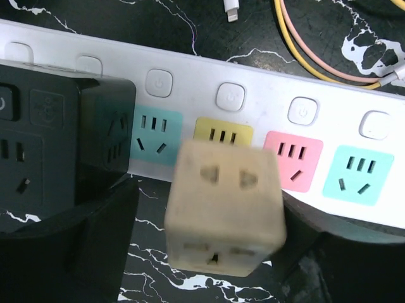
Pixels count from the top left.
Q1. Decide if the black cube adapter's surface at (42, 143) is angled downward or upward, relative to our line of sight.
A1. Down.

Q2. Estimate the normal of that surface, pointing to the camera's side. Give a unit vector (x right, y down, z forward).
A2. [-0.07, 0.26, -0.96]

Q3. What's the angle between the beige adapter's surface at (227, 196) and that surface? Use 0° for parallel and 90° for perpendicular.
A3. 54°.

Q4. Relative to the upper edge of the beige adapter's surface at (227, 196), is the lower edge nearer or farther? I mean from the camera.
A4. Nearer.

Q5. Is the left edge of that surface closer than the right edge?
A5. Yes.

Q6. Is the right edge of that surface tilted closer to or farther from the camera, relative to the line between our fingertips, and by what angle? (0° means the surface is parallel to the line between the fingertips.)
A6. 7° farther.

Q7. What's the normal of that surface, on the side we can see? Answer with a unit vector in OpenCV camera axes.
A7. [0.12, -0.61, -0.78]

